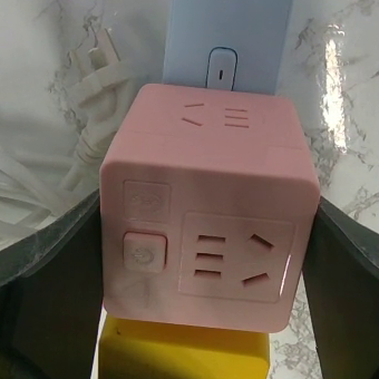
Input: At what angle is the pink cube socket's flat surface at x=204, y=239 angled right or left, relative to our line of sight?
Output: 4 degrees left
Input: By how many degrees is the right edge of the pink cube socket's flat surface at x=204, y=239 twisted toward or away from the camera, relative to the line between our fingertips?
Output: 3 degrees toward
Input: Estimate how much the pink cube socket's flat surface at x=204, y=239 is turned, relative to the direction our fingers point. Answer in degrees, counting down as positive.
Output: -28
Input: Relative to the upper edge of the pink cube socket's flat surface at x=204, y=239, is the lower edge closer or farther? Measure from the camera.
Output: Farther
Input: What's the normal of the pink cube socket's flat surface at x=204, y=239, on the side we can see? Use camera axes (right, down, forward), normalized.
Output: x=-0.09, y=0.48, z=-0.87
